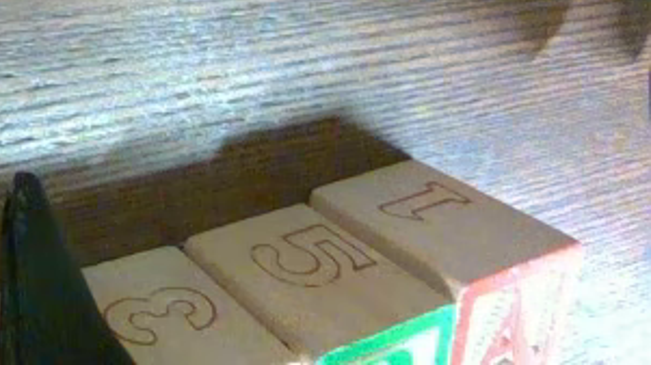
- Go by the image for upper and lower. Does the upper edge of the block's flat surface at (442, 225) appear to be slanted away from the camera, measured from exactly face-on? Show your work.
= Normal (right, down, forward): [0.19, -0.85, -0.49]
Result: Yes.
